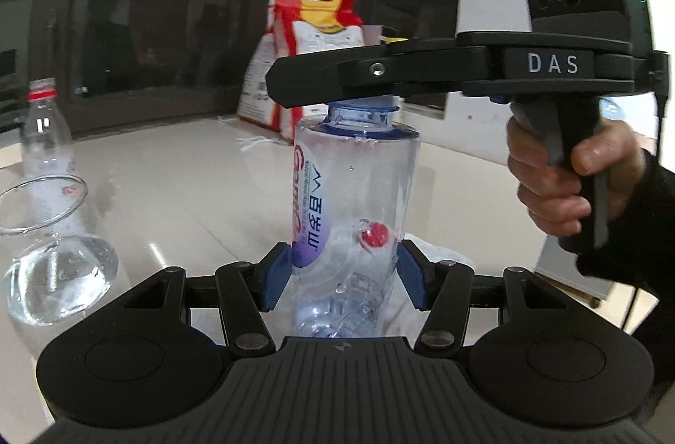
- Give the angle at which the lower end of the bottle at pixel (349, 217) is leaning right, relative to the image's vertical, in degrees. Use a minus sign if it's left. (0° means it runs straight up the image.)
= -6
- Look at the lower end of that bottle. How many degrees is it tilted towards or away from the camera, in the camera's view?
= 25 degrees away.
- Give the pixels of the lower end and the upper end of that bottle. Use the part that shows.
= (335, 340) and (361, 92)
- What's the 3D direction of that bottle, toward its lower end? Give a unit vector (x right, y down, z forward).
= (-0.09, 0.92, 0.37)
